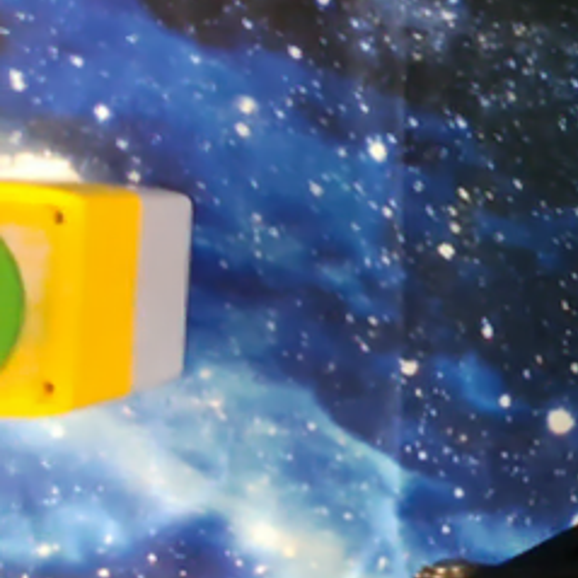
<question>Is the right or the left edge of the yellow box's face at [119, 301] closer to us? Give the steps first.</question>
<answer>Normal (right, down, forward): [0.90, 0.08, -0.42]
Result: The left edge</answer>
